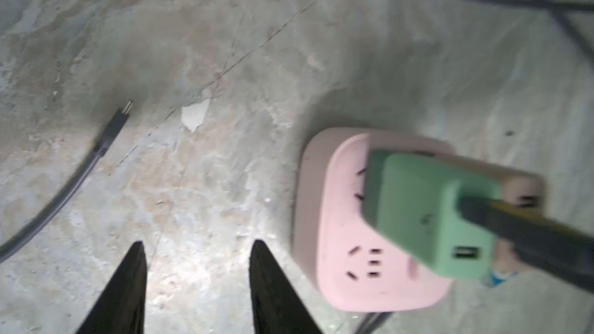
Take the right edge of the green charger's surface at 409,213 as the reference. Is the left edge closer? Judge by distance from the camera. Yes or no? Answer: No.
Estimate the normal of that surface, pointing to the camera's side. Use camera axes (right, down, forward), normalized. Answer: x=-0.84, y=0.01, z=-0.55
